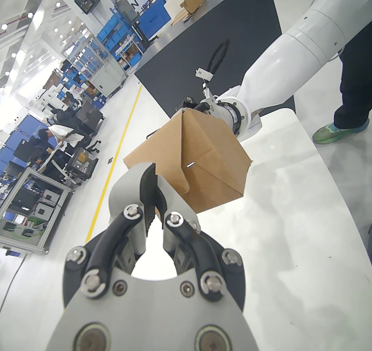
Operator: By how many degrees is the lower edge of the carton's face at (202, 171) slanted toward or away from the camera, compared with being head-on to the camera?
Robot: 14 deg away
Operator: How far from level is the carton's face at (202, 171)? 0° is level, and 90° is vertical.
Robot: 48 deg
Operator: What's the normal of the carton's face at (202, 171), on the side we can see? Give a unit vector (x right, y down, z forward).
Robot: [-0.22, 0.26, -0.94]
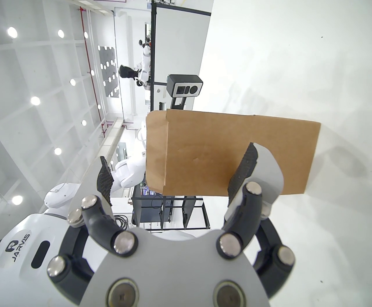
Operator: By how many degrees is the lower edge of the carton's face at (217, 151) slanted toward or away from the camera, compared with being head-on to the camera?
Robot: 12 deg away
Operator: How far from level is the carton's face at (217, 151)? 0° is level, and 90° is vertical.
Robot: 90 deg
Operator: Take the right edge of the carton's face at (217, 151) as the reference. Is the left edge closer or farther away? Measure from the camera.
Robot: closer
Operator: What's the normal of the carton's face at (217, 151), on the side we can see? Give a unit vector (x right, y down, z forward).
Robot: [0.19, 0.20, -0.96]
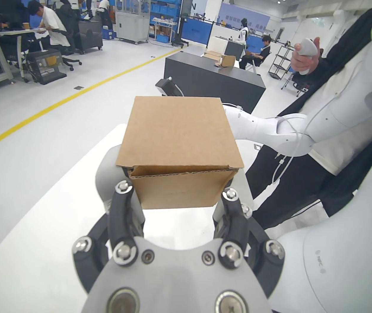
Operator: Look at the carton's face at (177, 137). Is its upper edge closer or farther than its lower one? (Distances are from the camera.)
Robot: farther
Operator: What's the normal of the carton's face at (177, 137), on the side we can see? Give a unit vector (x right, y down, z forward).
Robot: [0.10, -0.56, -0.82]
